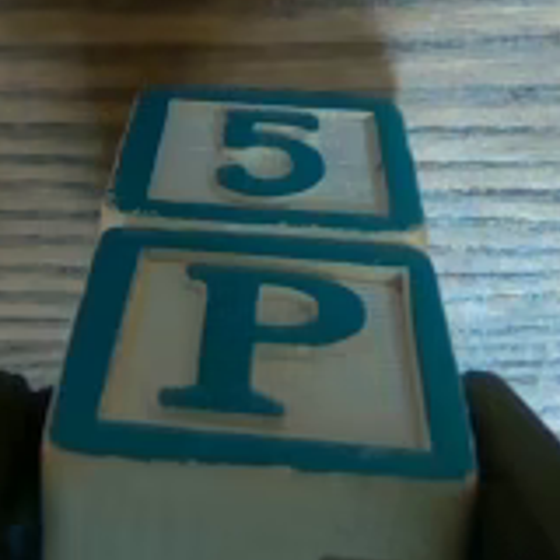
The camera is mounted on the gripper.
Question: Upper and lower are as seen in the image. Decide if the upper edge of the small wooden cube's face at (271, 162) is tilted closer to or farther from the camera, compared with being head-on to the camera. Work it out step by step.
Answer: Normal (right, down, forward): [0.07, -0.82, -0.57]
Result: Farther.

